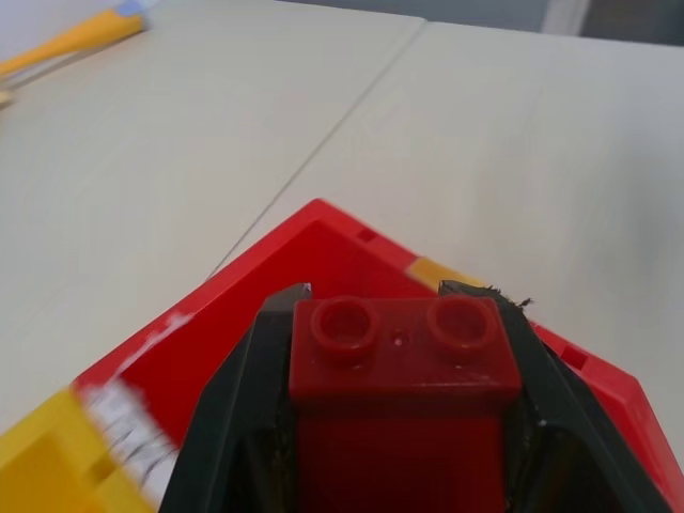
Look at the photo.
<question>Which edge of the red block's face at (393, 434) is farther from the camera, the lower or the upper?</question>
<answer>lower</answer>
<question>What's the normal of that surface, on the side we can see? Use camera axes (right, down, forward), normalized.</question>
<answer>(0.03, 0.34, -0.94)</answer>
